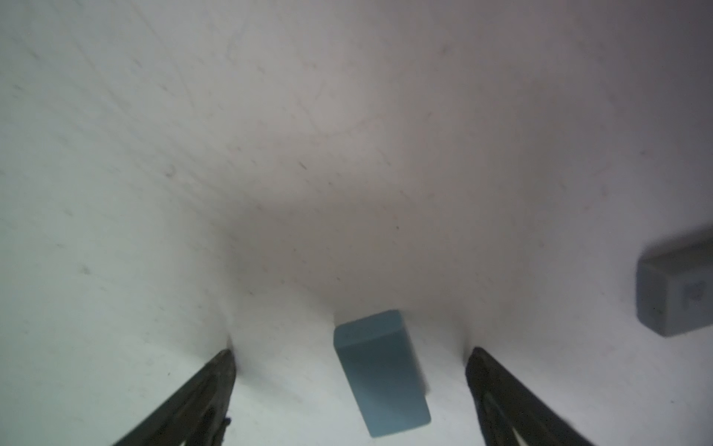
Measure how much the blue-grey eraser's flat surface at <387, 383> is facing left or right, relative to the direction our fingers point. 0°
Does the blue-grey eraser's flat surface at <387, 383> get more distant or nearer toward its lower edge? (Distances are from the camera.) More distant
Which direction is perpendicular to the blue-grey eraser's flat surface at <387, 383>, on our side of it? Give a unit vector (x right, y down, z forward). [0.02, 0.33, -0.94]
